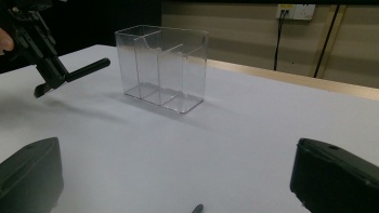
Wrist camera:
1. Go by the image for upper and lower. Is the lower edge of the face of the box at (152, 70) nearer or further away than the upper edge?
further away
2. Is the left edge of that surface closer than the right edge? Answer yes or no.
no
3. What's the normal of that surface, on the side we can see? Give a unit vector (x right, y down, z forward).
[-0.55, 0.40, -0.73]
